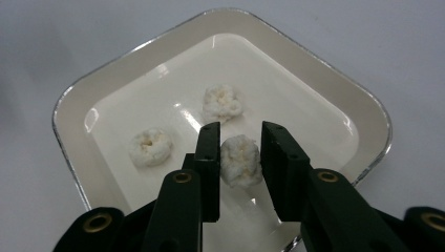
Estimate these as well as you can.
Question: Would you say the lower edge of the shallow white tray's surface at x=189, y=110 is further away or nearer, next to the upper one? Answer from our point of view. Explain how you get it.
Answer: Normal (right, down, forward): x=-0.07, y=-0.51, z=-0.86
Result: nearer

